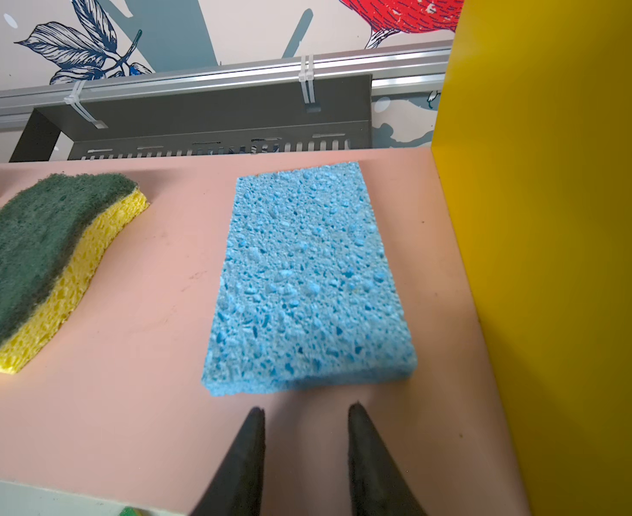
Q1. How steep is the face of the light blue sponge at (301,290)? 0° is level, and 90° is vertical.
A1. 1 degree

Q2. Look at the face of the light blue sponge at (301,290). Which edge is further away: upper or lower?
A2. Upper

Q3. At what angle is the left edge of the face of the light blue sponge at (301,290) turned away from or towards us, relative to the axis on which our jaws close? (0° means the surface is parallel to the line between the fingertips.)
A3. Away by 8 degrees

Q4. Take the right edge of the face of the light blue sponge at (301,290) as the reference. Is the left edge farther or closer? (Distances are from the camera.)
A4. Farther

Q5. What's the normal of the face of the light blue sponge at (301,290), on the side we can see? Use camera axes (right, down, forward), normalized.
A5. x=-0.10, y=-0.66, z=-0.75

